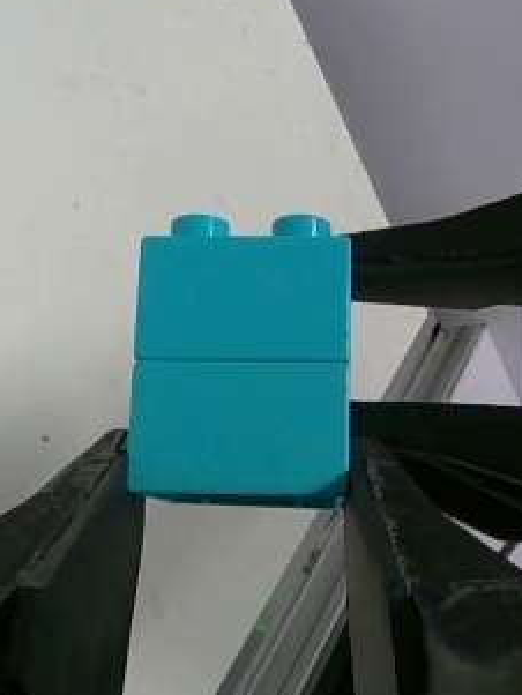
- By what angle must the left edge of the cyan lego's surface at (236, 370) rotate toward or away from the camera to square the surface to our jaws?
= turn it toward the camera by 1 degree
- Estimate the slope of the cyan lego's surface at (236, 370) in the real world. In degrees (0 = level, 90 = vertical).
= 56 degrees
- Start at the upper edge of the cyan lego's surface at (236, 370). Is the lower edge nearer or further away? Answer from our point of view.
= nearer
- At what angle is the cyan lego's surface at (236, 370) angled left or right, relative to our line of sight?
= left by 5 degrees
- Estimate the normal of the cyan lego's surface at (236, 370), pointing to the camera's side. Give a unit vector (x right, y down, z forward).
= (-0.05, -0.23, -0.97)
